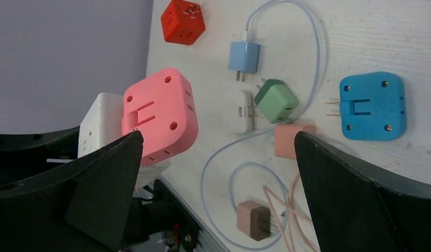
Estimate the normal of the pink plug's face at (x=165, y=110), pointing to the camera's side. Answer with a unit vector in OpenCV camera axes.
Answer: [-0.48, -0.33, -0.81]
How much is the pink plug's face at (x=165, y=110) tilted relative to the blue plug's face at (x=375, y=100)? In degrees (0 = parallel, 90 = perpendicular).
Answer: 32 deg
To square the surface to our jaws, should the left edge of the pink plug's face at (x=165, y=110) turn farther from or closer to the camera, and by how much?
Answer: turn it 28 deg closer to the camera
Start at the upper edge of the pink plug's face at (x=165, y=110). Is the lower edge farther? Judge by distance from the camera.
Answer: no
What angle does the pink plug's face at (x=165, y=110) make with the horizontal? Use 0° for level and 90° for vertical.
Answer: 32 deg
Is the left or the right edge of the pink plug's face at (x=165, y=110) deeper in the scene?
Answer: the left edge
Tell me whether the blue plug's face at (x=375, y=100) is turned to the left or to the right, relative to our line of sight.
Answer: to the left
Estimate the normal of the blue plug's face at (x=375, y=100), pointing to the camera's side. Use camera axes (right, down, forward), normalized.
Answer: [-0.81, 0.05, -0.58]
